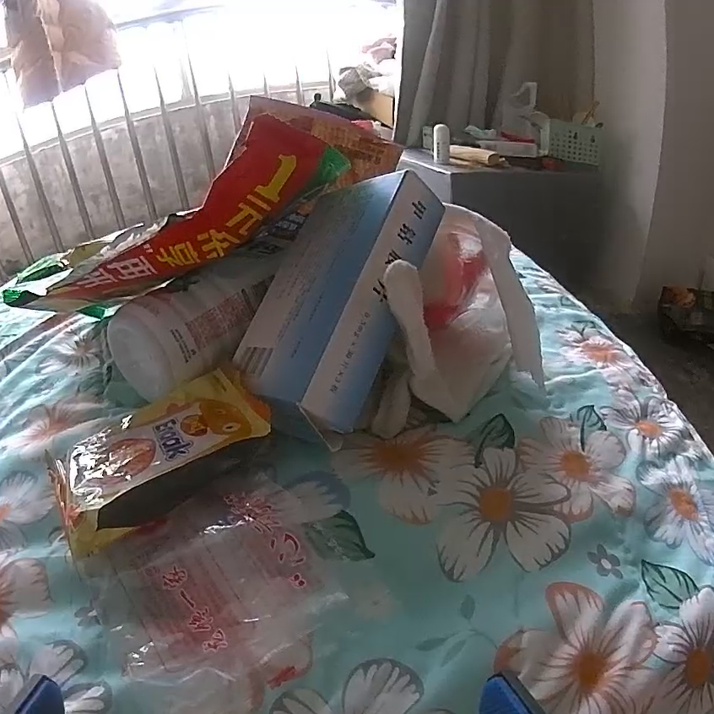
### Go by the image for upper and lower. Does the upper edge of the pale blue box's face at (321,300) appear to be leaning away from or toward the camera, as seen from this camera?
Away

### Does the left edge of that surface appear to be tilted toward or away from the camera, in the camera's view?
Away

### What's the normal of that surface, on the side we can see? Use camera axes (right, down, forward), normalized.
x=-0.62, y=-0.48, z=-0.62

